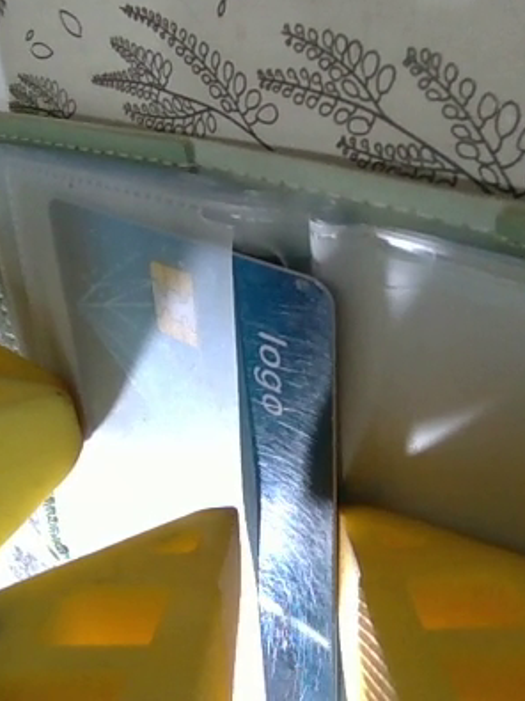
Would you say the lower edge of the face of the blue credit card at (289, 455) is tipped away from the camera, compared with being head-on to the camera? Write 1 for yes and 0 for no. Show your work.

Normal (right, down, forward): [-0.59, 0.41, -0.69]
Result: 1

